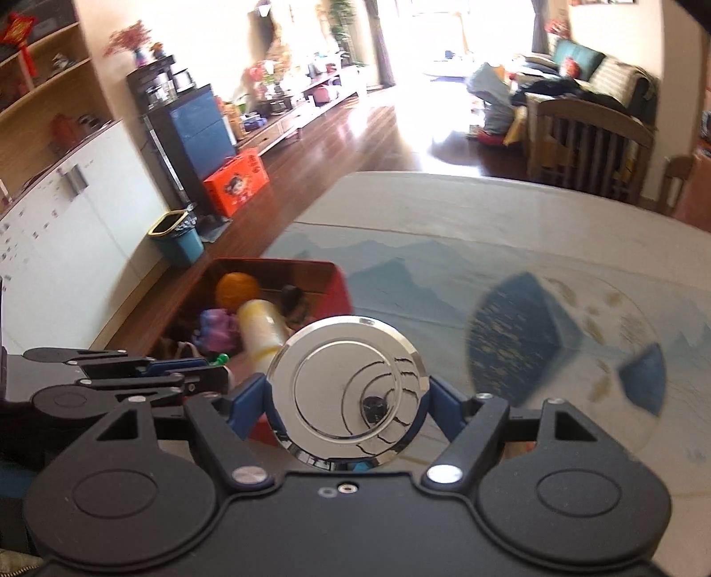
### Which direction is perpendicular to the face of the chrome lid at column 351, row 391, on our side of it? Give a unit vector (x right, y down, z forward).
[-0.06, -0.45, -0.89]

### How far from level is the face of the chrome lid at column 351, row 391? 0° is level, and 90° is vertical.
18 deg

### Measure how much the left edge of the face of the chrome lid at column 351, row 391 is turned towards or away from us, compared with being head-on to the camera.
4 deg away

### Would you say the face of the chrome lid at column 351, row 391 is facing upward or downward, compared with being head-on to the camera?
up

